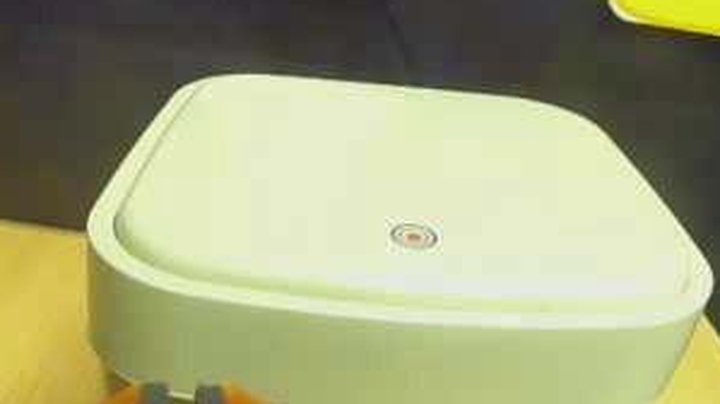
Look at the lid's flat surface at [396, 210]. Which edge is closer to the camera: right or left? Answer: the left edge
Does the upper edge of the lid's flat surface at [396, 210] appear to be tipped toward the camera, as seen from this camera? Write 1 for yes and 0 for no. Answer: 0
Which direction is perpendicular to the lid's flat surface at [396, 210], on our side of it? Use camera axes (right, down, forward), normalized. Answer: x=0.12, y=-0.88, z=-0.46
